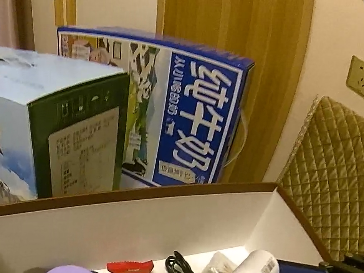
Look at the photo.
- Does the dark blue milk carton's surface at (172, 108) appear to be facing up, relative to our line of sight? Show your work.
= Normal (right, down, forward): x=-0.38, y=0.33, z=-0.86
Result: Nope
